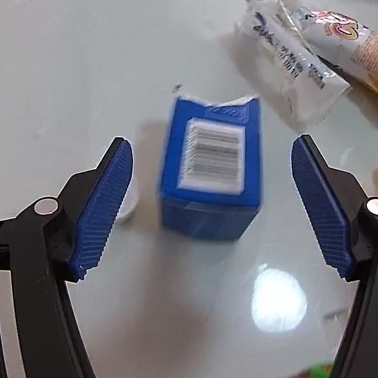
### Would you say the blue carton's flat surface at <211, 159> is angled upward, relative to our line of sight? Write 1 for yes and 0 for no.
1

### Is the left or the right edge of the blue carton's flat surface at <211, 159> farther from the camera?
right

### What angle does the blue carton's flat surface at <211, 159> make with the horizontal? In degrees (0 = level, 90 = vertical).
4°

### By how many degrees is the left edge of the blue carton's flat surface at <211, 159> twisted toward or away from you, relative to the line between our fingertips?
7° toward

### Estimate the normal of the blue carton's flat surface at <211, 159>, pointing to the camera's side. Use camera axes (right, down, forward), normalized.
[0.07, -0.37, -0.93]

